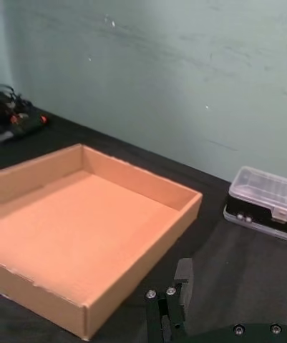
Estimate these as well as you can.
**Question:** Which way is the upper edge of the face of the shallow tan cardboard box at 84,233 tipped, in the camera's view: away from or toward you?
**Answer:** away from me

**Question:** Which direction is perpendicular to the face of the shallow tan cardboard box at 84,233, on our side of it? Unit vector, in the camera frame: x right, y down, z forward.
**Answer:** x=0.10, y=-0.87, z=-0.49

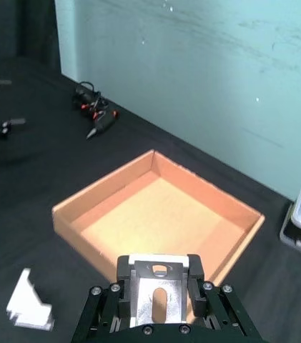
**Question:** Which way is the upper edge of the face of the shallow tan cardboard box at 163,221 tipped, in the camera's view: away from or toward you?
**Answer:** away from me

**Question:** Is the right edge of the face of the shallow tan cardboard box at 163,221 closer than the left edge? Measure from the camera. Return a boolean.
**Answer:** false

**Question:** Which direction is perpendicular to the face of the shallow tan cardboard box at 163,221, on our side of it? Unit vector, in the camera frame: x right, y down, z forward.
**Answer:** x=0.18, y=-0.77, z=-0.62

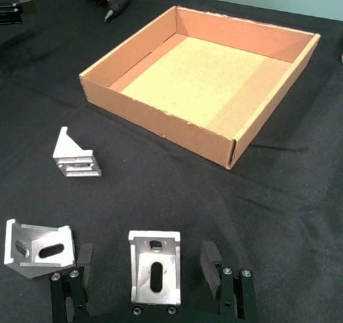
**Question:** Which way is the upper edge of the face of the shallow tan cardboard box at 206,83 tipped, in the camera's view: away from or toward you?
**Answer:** away from me

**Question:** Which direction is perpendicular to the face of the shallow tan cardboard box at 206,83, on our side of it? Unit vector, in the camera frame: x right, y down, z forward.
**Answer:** x=0.00, y=-0.61, z=-0.79

